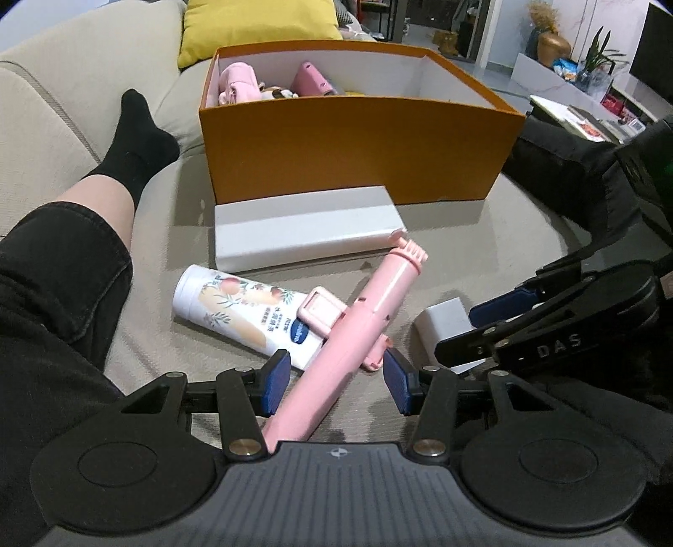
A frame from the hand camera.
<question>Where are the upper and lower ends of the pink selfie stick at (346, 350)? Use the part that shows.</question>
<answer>(417, 242) and (271, 454)</answer>
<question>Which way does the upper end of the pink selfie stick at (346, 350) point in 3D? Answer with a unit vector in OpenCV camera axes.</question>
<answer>x=0.56, y=-0.74, z=0.37</answer>
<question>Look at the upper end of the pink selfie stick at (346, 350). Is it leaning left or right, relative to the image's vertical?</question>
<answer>Right</answer>
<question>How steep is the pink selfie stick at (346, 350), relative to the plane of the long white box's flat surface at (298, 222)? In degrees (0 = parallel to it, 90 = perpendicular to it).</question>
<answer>7°</answer>
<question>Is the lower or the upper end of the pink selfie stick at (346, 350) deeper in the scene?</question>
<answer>Upper</answer>
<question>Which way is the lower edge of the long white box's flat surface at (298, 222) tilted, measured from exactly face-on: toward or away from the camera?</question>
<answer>Toward</answer>
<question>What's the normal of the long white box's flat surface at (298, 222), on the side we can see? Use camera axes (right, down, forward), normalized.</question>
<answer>x=0.10, y=-0.52, z=-0.85</answer>
